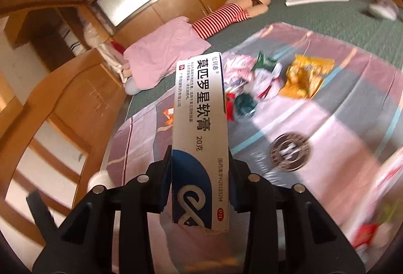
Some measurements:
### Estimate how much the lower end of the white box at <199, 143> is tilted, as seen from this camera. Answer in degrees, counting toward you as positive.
8

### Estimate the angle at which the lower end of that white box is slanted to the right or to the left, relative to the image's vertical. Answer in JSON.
{"direction": "right", "degrees": 1}

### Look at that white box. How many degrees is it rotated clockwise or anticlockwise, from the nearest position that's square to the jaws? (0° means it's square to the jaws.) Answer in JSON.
{"direction": "anticlockwise", "degrees": 1}

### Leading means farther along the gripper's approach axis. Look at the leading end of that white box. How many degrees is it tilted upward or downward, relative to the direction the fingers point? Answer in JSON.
{"direction": "up", "degrees": 58}

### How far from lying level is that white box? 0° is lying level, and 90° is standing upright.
27°

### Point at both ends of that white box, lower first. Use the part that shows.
<200, 232> and <198, 52>

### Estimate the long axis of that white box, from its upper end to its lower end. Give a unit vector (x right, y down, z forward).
[0.02, 0.99, -0.13]

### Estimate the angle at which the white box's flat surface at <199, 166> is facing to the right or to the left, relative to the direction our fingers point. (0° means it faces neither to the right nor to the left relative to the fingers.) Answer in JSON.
{"direction": "left", "degrees": 20}

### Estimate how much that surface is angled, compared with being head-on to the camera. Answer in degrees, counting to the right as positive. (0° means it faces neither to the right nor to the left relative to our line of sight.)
-17

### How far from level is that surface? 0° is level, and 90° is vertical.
31°

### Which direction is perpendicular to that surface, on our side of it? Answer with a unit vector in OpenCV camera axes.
[-0.28, -0.14, -0.95]

